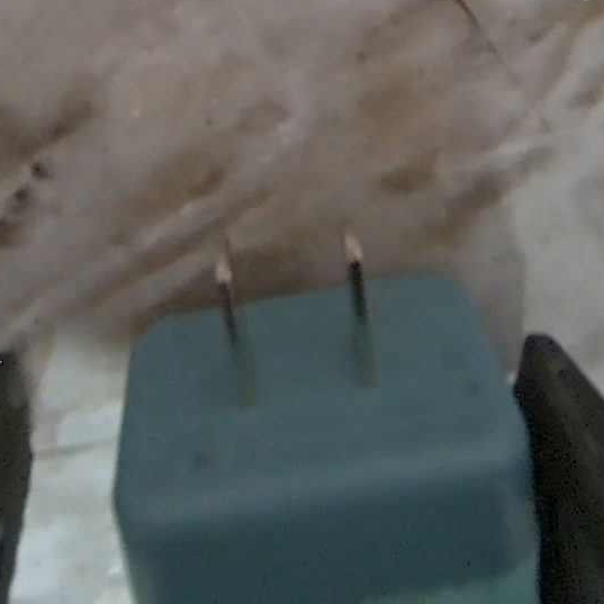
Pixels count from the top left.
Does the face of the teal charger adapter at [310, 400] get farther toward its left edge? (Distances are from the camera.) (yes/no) yes
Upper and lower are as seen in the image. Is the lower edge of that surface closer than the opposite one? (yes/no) yes
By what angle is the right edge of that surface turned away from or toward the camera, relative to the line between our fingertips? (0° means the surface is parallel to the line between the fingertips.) 8 degrees toward
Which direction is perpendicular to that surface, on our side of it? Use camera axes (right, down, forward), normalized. x=-0.13, y=-0.73, z=-0.67
